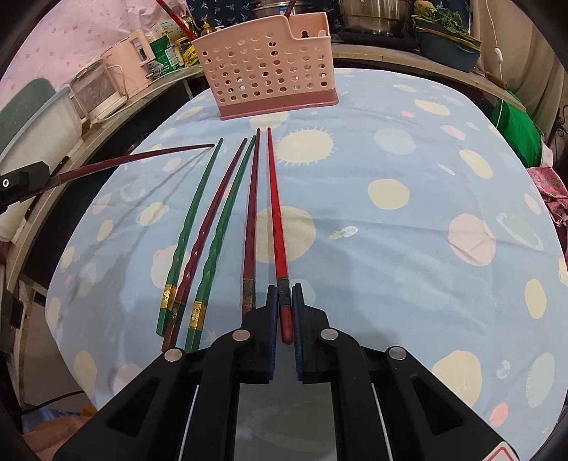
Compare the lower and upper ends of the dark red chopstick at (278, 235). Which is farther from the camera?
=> Upper.
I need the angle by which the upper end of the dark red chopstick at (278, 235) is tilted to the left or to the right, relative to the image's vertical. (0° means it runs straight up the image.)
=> Left by 5 deg.
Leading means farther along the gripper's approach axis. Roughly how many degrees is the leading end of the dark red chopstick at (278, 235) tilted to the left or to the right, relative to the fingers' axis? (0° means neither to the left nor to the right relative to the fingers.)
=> Left by 7 deg.
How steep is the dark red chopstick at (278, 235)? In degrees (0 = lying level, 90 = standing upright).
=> 4 deg.
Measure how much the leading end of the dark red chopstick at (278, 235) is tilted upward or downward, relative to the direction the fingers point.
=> Up by 37 deg.
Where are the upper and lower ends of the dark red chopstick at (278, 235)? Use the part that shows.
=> (268, 127) and (289, 343)
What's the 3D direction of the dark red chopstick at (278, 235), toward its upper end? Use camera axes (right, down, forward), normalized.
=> (-0.09, -0.76, 0.65)
